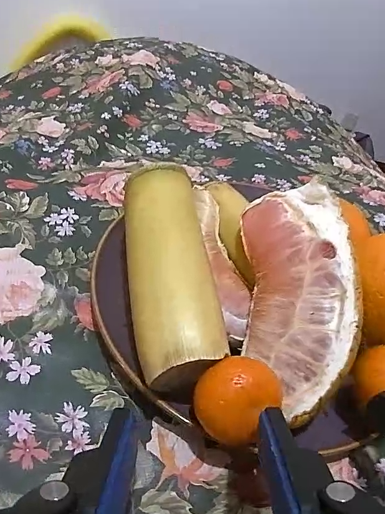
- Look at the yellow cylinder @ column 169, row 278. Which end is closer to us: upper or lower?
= lower
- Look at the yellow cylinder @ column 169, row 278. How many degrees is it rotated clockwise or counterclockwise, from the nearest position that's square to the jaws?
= counterclockwise by 13°
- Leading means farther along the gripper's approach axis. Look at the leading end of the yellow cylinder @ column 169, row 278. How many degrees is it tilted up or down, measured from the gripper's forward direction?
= up by 50°
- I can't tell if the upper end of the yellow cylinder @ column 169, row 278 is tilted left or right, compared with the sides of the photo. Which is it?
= left
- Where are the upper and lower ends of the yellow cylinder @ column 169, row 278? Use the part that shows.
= column 152, row 165 and column 187, row 391
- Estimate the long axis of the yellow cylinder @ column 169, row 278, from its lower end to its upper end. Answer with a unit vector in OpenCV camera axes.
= (-0.16, -0.82, 0.55)
